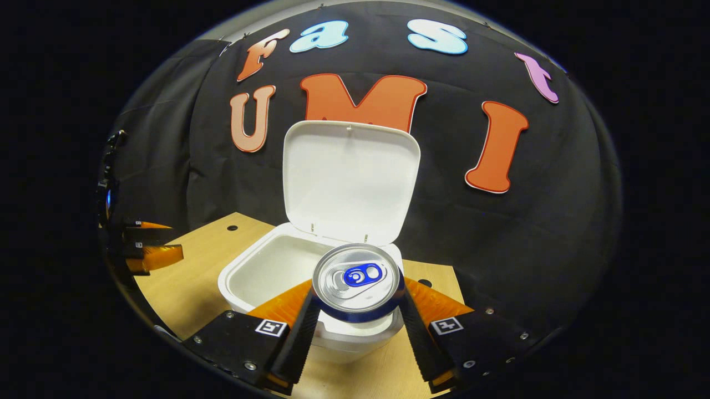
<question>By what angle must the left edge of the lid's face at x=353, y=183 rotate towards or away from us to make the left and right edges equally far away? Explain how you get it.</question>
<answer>Normal (right, down, forward): x=-0.20, y=0.39, z=-0.90
Result: turn it towards us by 13 degrees</answer>
